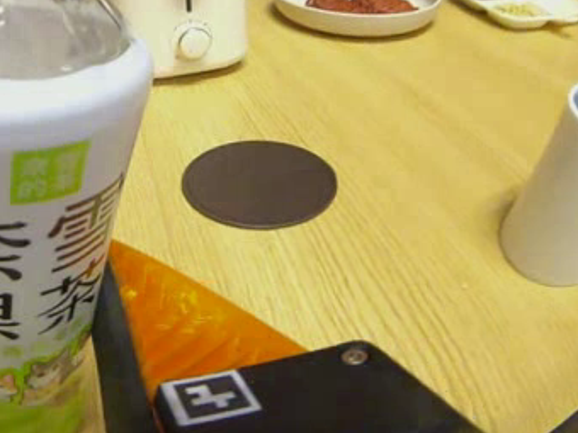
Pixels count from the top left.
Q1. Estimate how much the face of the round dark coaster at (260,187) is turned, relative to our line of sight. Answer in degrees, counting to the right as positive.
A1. 6

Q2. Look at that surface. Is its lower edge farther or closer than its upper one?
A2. closer

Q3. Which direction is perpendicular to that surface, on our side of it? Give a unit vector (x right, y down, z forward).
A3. x=0.11, y=-0.69, z=-0.72

